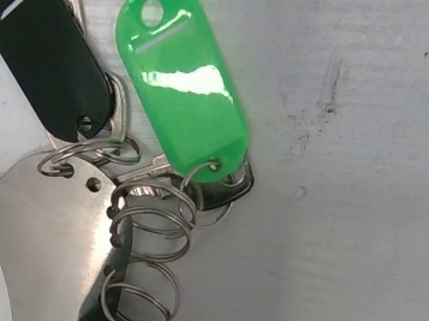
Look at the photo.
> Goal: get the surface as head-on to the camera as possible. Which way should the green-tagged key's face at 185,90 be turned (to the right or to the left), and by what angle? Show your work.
Normal (right, down, forward): [-0.06, 0.14, -0.99]
Result: Turn it right by 7 degrees
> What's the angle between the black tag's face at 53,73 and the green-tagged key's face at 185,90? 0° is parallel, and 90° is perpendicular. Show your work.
Normal (right, down, forward): [-0.06, 0.22, -0.97]
Other normal: [-0.06, 0.14, -0.99]
Result: 5 degrees
